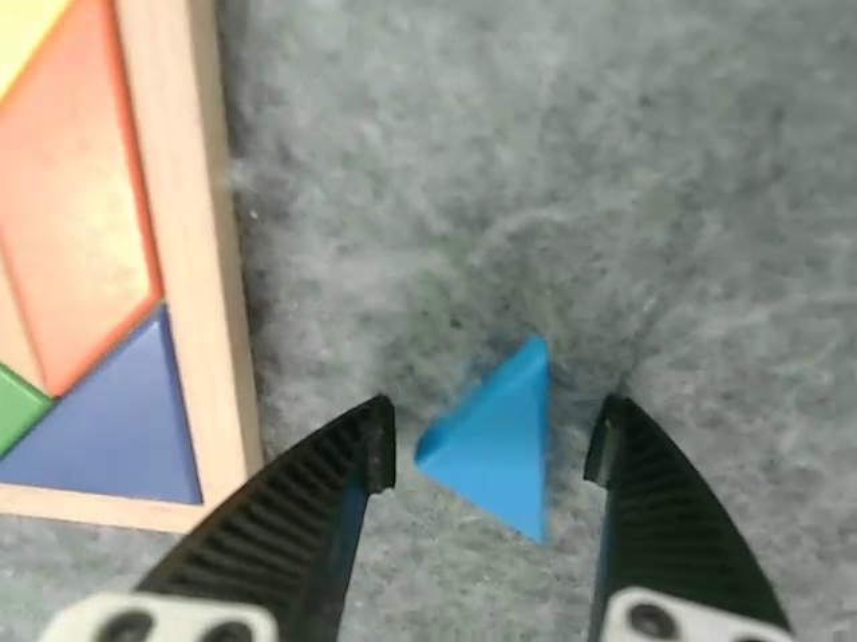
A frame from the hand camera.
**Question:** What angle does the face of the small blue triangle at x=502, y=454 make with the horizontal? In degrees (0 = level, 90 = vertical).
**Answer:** 2 degrees

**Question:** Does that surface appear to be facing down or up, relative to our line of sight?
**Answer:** Down

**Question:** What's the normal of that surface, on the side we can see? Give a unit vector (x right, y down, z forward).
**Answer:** [-0.07, 0.51, -0.85]

